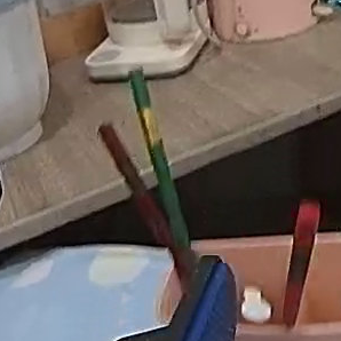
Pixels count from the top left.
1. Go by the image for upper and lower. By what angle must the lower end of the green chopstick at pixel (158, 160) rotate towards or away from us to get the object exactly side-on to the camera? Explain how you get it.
Ends: lower (185, 250); upper (134, 69)
Axis, upper to lower (right, down, forward): x=0.27, y=0.95, z=0.14
Result: Turn it 7 deg towards us.
